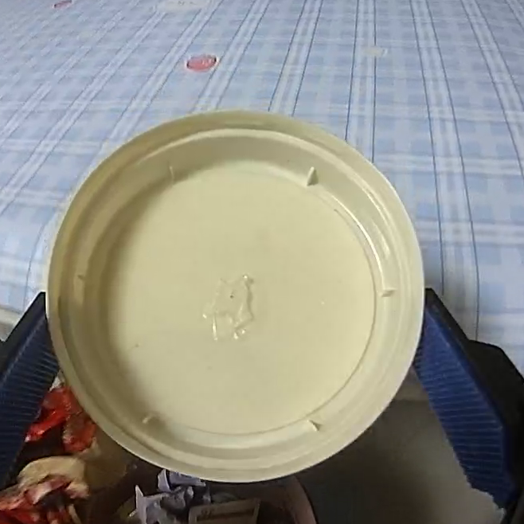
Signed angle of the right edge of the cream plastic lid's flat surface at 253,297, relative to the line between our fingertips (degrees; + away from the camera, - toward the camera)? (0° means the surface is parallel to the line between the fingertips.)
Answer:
-7
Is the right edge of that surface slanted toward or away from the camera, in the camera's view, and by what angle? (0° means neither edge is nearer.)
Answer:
toward the camera by 5 degrees
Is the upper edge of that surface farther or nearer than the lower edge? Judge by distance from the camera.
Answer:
farther
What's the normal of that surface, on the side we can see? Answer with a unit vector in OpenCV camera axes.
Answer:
(-0.07, -0.33, -0.94)
